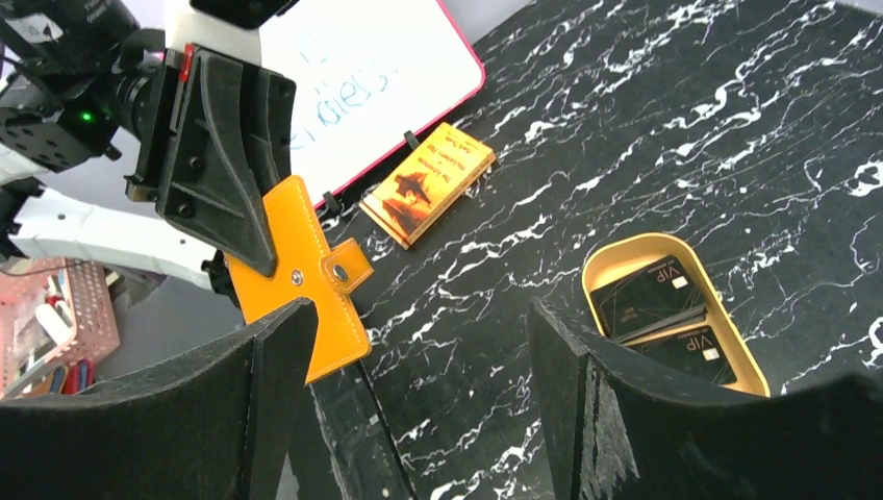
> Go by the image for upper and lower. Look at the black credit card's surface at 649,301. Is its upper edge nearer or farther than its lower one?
farther
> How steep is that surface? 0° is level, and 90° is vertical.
1°
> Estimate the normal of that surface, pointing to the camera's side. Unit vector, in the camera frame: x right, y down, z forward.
(-0.41, -0.50, -0.76)
